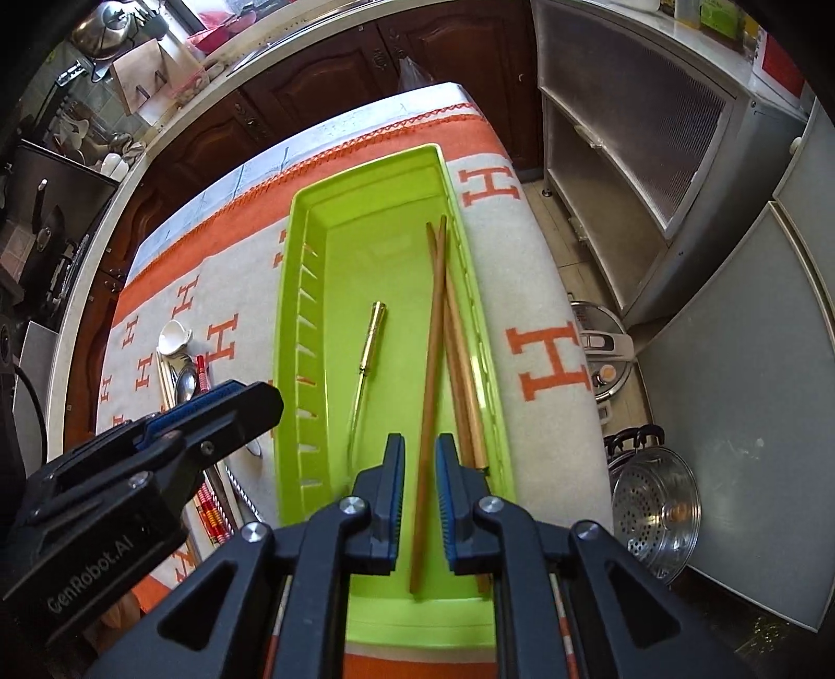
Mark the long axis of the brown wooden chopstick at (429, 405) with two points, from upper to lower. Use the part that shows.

(443, 215) and (413, 594)

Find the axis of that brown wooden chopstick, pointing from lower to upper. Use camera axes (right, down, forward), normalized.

[0.08, -0.95, 0.31]

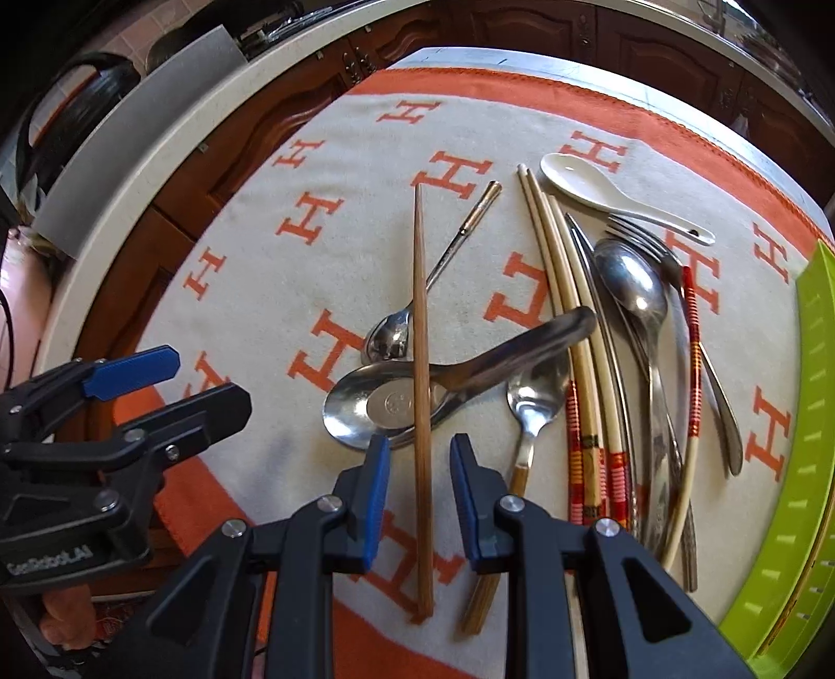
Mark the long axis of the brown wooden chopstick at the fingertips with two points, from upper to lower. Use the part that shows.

(416, 184) and (426, 618)

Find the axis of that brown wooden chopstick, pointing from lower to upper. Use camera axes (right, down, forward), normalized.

[-0.02, -0.91, 0.41]

